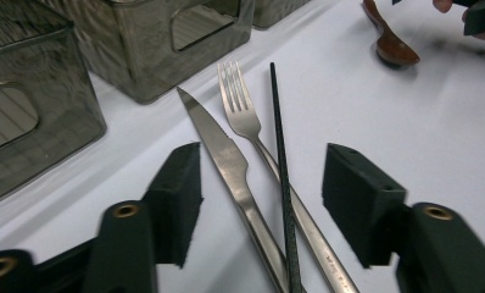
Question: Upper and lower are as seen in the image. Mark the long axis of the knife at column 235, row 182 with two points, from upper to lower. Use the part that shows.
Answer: column 185, row 83 and column 291, row 290

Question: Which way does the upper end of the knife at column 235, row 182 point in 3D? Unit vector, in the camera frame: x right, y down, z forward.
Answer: (-0.42, -0.72, 0.55)

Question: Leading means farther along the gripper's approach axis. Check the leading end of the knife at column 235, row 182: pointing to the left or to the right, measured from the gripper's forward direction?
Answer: Left.

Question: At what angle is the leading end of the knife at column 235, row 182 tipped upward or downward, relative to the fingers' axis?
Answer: 35° up.

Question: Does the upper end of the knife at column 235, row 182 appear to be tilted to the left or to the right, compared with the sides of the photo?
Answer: Left.

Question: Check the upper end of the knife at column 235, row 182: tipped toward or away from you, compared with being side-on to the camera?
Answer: Away.

